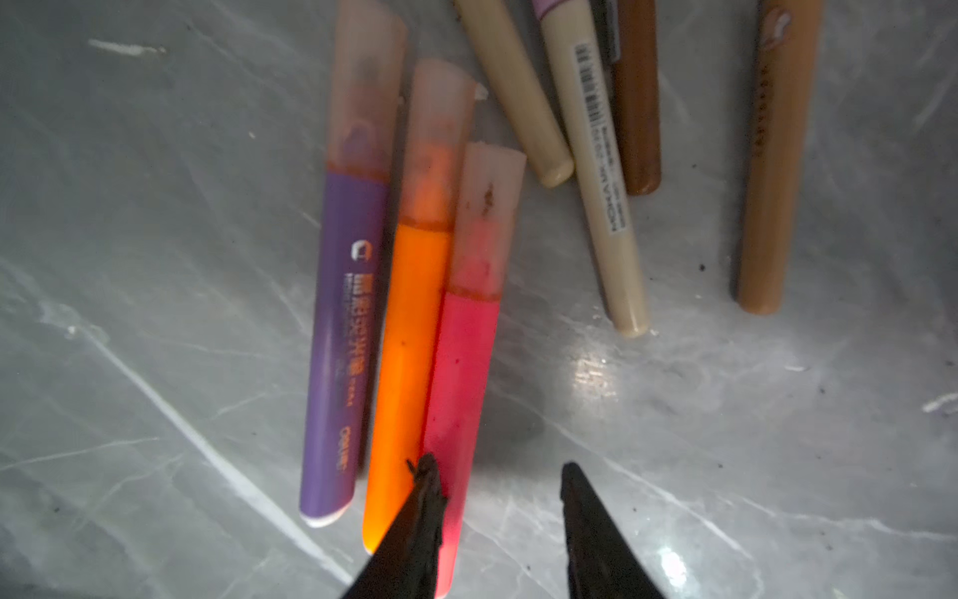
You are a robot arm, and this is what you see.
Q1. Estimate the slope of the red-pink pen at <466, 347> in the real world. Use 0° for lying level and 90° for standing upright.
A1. 3°

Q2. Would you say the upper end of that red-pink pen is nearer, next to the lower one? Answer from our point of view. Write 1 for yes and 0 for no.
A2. 1

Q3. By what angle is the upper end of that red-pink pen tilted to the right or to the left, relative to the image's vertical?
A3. to the right by 6°

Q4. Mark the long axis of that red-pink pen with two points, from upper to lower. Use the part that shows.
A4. <490, 145> and <439, 597>

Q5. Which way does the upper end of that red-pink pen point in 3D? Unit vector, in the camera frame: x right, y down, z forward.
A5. [0.12, -0.97, -0.20]

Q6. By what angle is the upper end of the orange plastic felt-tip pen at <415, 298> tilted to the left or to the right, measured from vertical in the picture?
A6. to the right by 8°

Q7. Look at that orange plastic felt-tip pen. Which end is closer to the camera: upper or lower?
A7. the upper end

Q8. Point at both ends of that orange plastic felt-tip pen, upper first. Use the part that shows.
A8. <448, 63> and <381, 552>

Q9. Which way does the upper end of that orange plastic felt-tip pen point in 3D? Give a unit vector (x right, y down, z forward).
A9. [0.17, -0.96, -0.20]

